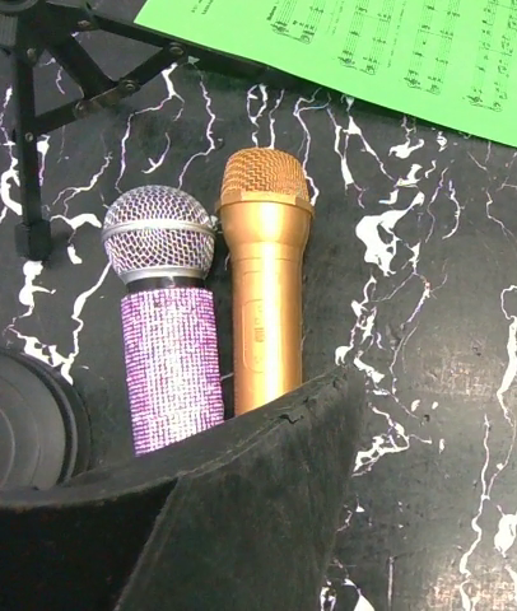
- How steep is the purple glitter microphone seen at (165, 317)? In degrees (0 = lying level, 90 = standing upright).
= 3 degrees
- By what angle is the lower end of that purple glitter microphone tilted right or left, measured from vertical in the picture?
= Right by 6 degrees
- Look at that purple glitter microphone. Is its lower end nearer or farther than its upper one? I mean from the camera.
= Nearer
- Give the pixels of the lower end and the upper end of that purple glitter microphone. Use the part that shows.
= (180, 445) and (152, 186)
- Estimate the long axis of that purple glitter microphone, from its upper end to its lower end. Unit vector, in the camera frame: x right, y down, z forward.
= [0.11, 0.98, -0.18]
